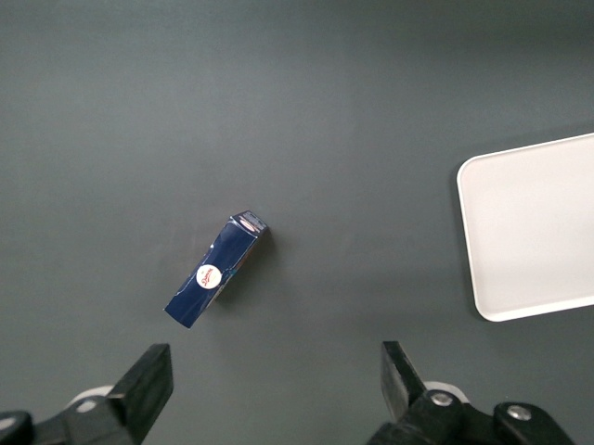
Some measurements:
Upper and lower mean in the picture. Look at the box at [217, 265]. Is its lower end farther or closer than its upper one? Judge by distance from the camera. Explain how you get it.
Ends: lower [177, 321]; upper [254, 214]
Axis, upper to lower (right, down, forward): [-0.59, 0.81, 0.07]
Result: Farther
